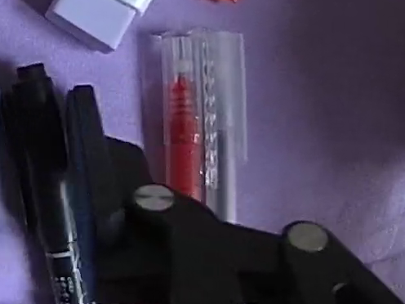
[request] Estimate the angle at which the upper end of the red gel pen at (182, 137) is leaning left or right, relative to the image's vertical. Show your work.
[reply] Ends: upper (178, 74); lower (184, 201)
Result: 3° left
